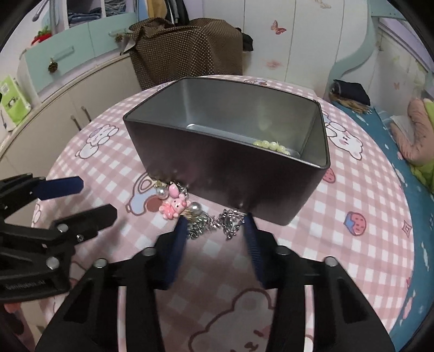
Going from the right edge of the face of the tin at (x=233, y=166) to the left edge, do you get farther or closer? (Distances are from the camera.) farther
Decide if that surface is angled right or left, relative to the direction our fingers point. left
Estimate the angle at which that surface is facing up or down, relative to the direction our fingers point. 38 degrees down
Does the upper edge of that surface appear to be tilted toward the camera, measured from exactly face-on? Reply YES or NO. YES
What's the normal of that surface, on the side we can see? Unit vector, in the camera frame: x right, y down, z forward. (-0.40, 0.71, -0.58)
